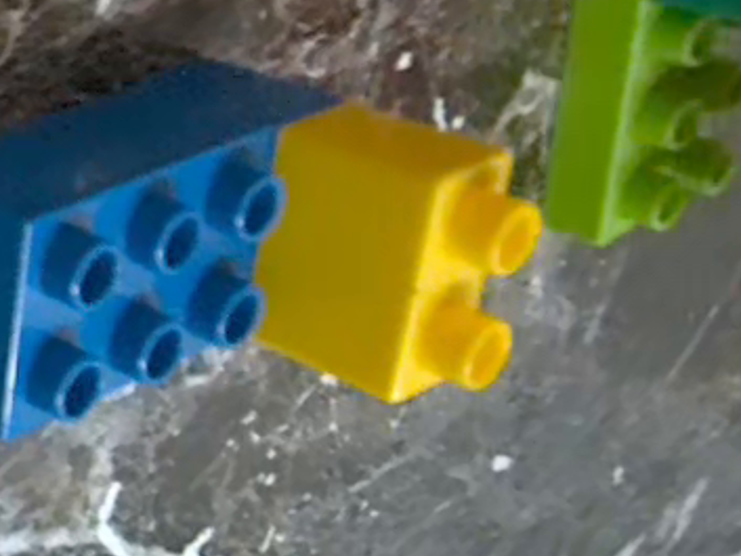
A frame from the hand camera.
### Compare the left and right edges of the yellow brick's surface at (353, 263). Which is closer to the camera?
the right edge

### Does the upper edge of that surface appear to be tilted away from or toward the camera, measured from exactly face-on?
toward the camera

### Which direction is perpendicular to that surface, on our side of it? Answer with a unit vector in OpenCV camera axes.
[-0.47, 0.29, -0.83]

